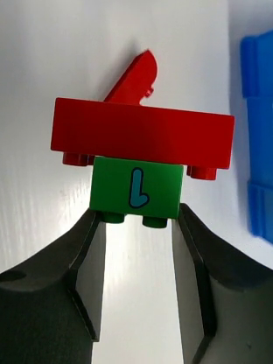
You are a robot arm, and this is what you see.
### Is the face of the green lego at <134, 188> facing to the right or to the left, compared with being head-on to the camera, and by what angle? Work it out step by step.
Normal (right, down, forward): (-0.01, 0.10, -0.99)
Result: 1 degree to the left.

